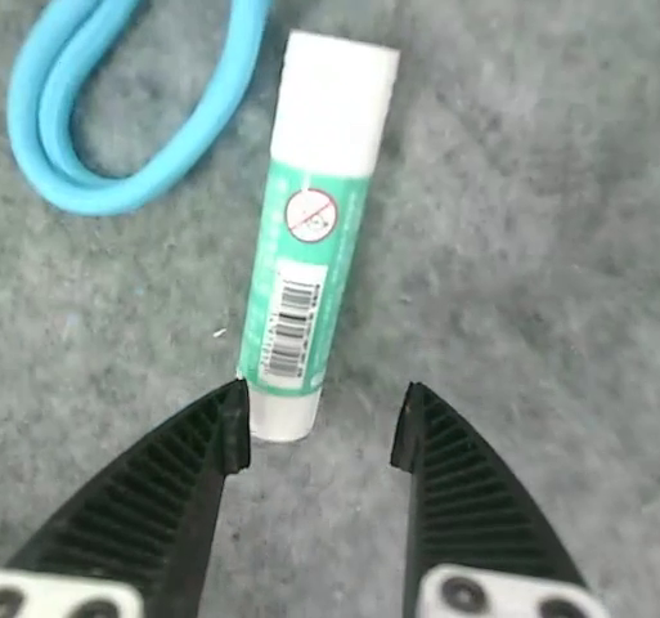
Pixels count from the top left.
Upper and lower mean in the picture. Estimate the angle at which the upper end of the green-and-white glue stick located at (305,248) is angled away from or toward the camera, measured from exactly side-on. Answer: 22° toward
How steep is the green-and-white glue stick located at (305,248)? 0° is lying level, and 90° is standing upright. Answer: 3°
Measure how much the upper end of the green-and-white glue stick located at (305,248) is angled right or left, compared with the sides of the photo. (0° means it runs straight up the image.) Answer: 10° right
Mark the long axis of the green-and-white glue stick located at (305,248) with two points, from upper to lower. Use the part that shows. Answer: (341,39) and (272,441)
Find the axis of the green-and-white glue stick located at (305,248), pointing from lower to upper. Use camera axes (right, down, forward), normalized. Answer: [0.18, -0.89, -0.42]
